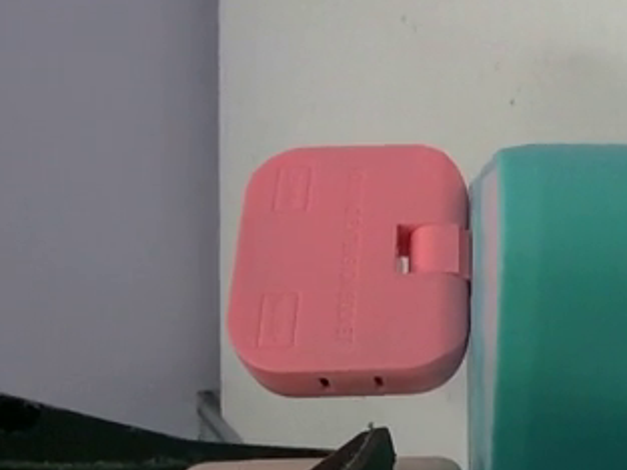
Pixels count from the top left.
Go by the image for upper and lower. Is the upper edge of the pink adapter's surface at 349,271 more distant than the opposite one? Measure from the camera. yes
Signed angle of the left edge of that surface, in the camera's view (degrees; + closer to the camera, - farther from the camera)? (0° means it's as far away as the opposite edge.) -18
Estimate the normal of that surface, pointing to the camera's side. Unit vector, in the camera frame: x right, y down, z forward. x=-0.30, y=-0.52, z=-0.79
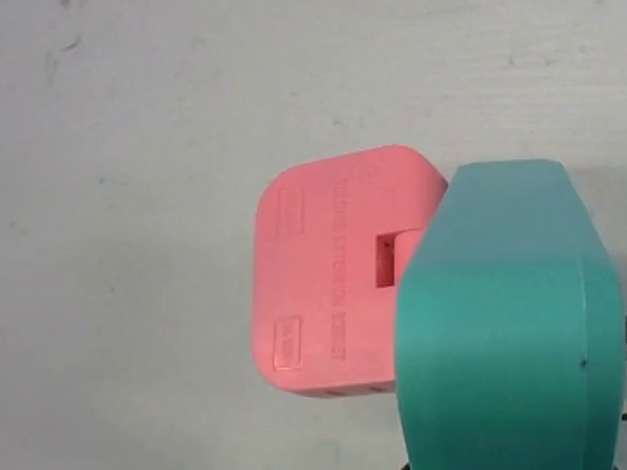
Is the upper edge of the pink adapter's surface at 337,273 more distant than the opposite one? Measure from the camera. yes
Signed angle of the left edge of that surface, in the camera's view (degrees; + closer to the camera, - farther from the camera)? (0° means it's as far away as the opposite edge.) -32
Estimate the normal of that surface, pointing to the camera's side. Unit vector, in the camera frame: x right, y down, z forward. x=-0.53, y=-0.34, z=-0.77
